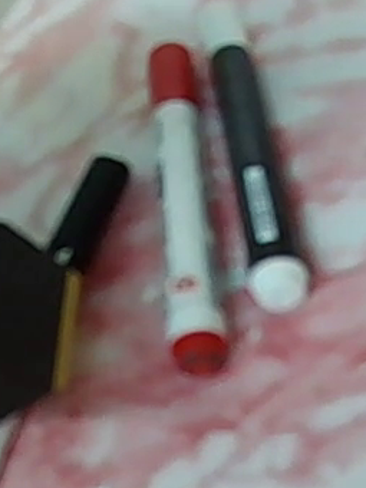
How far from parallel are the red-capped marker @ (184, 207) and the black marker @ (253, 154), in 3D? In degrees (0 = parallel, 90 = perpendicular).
3°

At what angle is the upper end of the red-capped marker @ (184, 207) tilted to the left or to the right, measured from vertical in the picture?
4° left

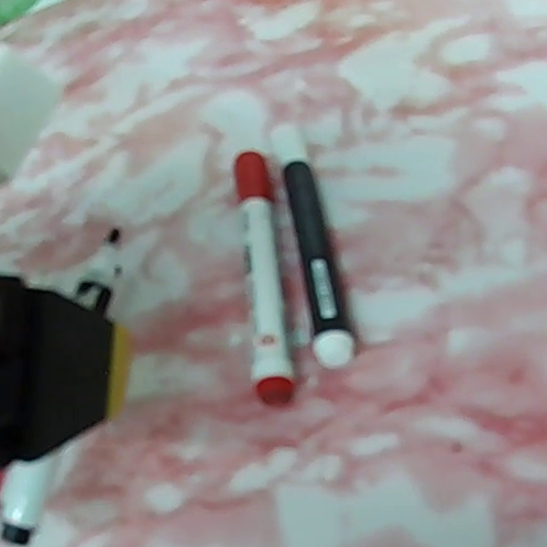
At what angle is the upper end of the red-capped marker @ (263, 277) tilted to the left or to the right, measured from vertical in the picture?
6° left

